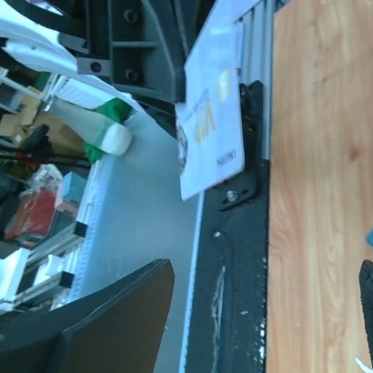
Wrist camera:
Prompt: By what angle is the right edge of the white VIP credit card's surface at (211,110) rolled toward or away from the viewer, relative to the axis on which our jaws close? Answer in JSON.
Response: {"direction": "toward", "degrees": 61}

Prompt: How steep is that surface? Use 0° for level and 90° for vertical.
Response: 28 deg

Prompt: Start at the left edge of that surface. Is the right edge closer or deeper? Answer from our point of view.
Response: closer

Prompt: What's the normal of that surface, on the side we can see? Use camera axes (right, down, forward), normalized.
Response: (-0.96, -0.03, -0.28)

